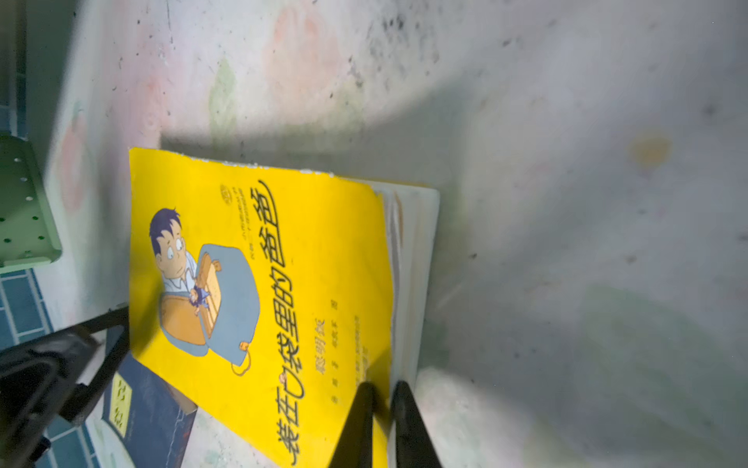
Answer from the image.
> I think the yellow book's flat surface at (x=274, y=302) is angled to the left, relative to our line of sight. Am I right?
Yep.
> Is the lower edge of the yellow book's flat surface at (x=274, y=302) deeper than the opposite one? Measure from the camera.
Yep.
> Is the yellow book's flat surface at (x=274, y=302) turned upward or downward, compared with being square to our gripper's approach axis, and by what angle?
Up by 18 degrees.
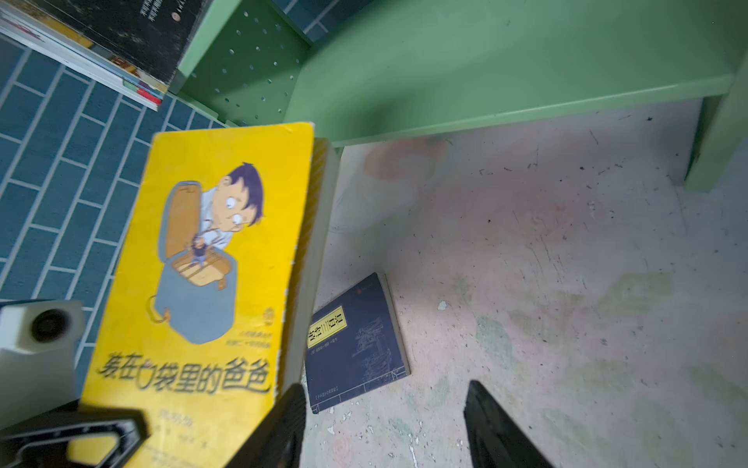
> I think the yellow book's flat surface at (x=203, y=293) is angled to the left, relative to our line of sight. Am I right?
Yep.
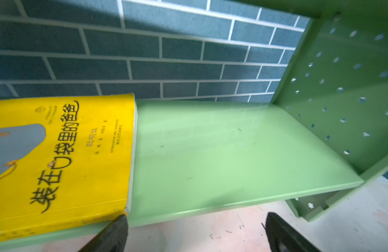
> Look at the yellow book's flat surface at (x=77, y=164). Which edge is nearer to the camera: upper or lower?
Lower.
